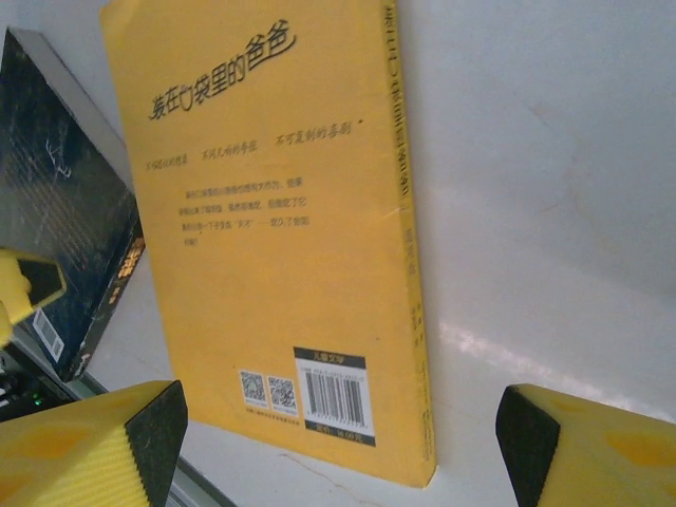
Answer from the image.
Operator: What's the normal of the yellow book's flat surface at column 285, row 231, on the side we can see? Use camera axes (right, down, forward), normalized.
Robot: x=-0.51, y=0.23, z=-0.83
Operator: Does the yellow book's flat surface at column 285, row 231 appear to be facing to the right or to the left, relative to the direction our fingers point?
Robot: Left
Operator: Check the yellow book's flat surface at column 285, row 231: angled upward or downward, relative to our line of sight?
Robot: Down
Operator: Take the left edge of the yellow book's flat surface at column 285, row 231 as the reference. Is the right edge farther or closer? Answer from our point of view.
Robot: Closer
